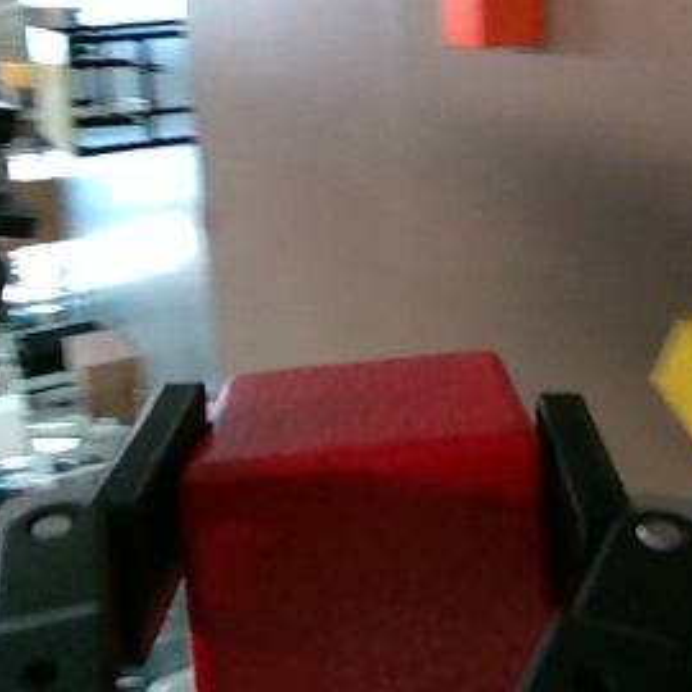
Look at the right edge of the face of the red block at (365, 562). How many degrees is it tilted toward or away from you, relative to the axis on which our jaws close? Away by 4°
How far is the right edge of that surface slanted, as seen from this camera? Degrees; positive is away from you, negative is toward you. 0
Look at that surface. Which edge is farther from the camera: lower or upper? Lower
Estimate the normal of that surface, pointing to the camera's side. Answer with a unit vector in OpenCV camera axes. (-0.03, 0.22, -0.97)
